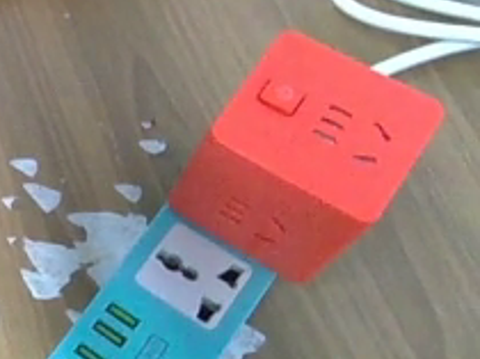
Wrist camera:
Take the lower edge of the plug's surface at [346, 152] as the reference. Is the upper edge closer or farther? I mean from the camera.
Farther.
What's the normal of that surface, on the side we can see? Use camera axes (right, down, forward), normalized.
(0.31, -0.43, -0.85)
